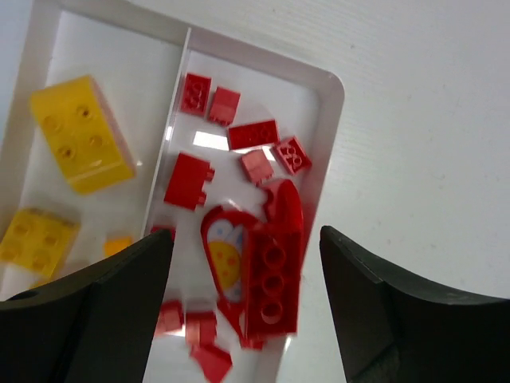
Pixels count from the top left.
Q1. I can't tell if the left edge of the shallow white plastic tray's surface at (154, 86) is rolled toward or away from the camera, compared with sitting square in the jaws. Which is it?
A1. Toward

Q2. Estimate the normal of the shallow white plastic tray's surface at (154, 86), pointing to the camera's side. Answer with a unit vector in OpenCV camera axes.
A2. [0.21, 0.09, -0.97]

